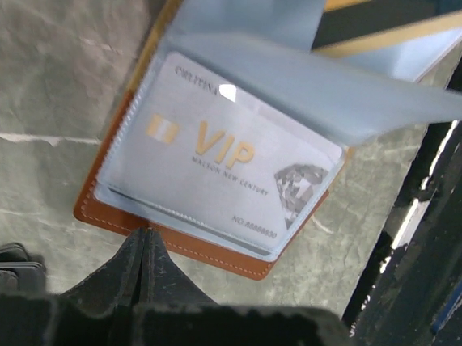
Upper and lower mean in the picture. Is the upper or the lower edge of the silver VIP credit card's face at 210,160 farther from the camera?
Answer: The lower edge.
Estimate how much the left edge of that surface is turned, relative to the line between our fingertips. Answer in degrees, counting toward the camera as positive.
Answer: 6
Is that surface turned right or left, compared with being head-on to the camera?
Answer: Right.
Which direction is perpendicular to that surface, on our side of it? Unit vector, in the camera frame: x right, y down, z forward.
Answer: [0.28, 0.39, -0.88]
